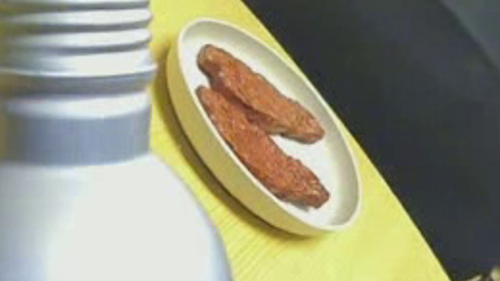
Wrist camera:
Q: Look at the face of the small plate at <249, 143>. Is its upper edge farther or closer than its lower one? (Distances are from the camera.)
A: Farther
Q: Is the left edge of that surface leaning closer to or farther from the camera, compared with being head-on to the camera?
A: Closer to the camera
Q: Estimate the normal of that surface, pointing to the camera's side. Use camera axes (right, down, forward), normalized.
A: x=0.66, y=-0.59, z=-0.47
